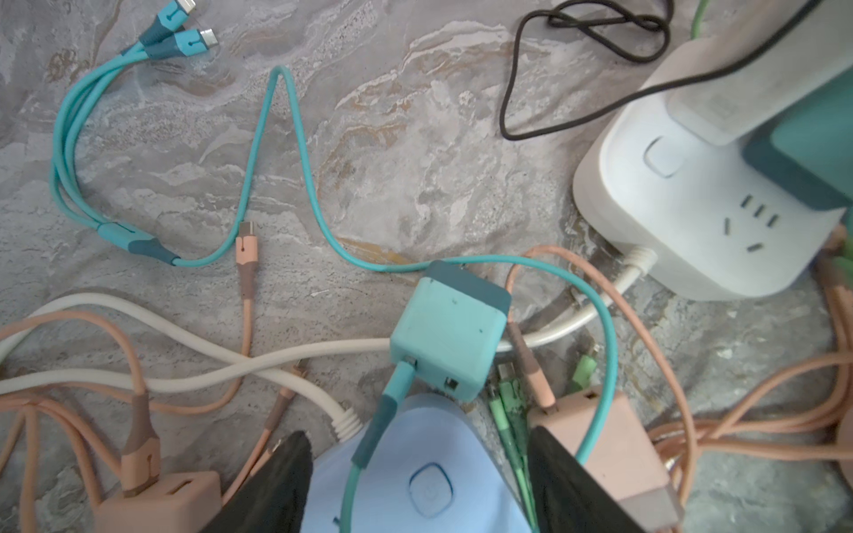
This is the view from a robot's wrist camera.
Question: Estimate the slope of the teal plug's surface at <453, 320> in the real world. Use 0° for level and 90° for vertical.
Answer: 19 degrees.

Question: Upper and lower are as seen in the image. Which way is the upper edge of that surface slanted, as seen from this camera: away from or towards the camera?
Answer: Away.

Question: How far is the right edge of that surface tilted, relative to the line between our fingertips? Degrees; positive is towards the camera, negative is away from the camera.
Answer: 2

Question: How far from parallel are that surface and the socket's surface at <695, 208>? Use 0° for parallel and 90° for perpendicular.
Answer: 20 degrees.

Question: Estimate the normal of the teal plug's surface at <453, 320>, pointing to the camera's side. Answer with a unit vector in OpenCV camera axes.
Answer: [0.00, -0.47, -0.88]

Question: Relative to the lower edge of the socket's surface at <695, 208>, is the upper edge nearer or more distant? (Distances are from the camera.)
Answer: More distant.

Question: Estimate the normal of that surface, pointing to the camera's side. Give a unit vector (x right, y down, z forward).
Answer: [-0.04, -0.13, -0.99]

